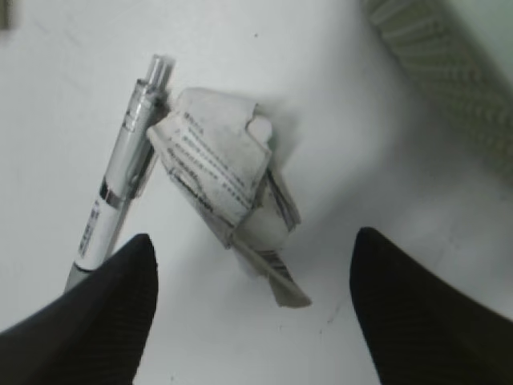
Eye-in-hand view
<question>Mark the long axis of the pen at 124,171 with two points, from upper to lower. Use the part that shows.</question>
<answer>164,56 and 80,294</answer>
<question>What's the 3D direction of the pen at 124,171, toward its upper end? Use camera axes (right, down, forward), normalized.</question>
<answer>x=0.39, y=-0.88, z=-0.27</answer>
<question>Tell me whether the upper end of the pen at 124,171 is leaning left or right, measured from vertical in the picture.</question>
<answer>Right.</answer>
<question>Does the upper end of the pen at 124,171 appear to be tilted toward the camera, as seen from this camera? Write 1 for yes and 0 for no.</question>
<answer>1</answer>
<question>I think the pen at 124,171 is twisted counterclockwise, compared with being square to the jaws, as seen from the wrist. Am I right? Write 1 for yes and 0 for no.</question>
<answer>0</answer>
